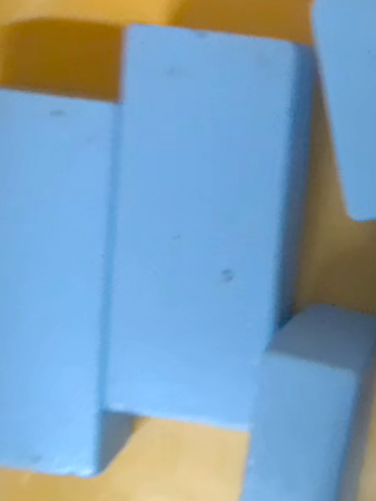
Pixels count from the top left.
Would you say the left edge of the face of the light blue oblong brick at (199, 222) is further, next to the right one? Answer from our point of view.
yes
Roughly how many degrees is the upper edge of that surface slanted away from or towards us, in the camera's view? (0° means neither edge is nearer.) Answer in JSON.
{"direction": "towards", "degrees": 8}
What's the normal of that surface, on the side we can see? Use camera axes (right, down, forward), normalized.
[-0.37, 0.16, -0.92]
